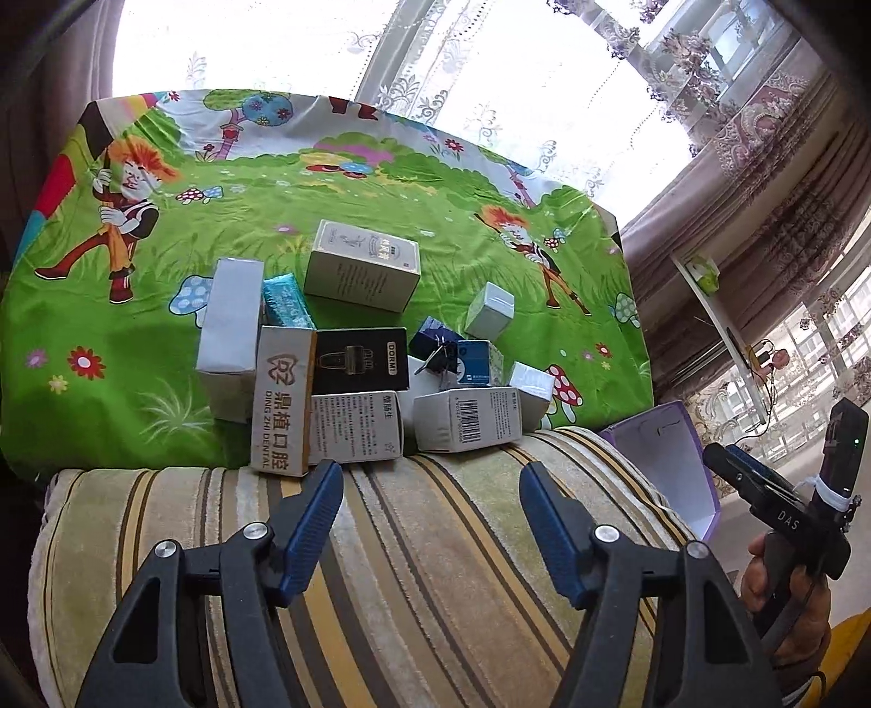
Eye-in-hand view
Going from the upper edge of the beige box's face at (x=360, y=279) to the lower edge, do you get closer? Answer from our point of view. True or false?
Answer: False.
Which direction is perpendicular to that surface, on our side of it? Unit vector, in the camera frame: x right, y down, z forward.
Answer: [0.11, 0.78, -0.61]
